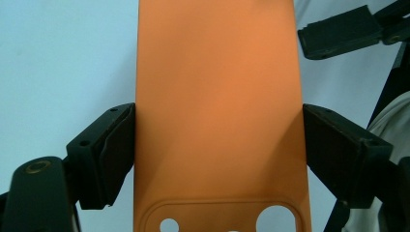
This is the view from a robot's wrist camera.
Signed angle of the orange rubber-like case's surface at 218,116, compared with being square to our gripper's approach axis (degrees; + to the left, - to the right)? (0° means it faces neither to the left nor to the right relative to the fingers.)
-1

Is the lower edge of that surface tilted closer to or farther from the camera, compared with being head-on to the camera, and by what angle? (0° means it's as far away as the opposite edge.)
Closer by 8 degrees.

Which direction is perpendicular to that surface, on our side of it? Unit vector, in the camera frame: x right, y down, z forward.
x=0.01, y=-0.13, z=-0.99

